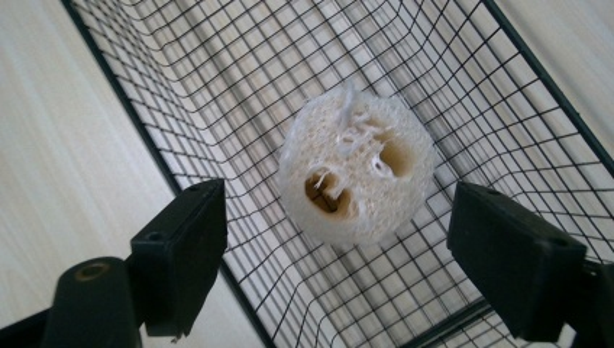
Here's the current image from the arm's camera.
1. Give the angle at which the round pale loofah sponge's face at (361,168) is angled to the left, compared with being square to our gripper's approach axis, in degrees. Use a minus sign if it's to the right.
0
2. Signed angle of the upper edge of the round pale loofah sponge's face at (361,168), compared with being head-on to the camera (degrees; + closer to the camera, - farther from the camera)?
9
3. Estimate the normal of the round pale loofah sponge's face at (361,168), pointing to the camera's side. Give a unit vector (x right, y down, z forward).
x=0.02, y=0.17, z=-0.99
